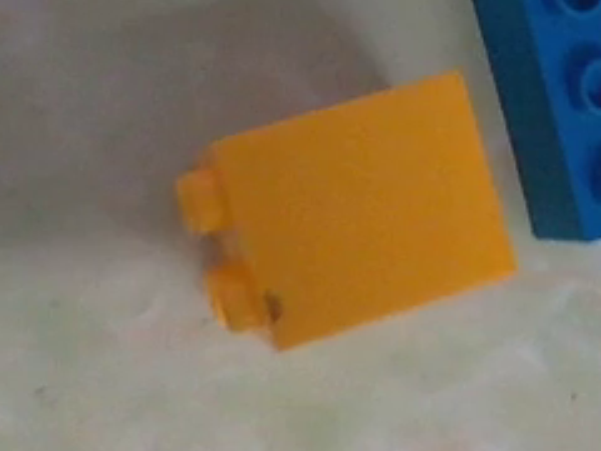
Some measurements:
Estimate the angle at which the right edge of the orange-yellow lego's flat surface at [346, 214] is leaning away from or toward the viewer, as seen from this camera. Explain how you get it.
Normal (right, down, forward): (0.19, -0.02, -0.98)
Result: 13° away from the viewer
